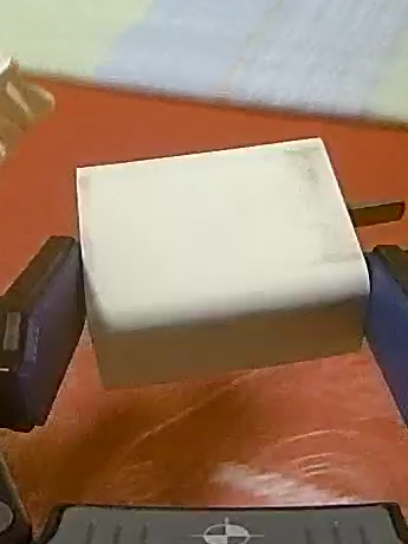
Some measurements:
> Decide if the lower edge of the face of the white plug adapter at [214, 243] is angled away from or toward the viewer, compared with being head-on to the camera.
Toward.
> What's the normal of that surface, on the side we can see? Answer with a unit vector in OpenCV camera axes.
x=-0.08, y=-0.48, z=-0.87
